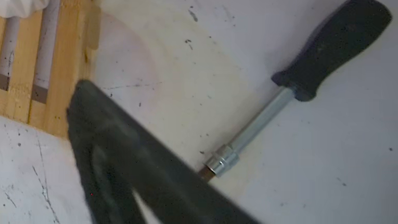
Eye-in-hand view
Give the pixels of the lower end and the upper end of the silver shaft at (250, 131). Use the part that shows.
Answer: (211, 172) and (291, 89)
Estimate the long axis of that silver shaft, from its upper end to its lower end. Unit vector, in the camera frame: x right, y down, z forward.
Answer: [-0.64, 0.69, -0.34]
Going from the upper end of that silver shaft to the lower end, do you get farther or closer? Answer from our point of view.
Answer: closer
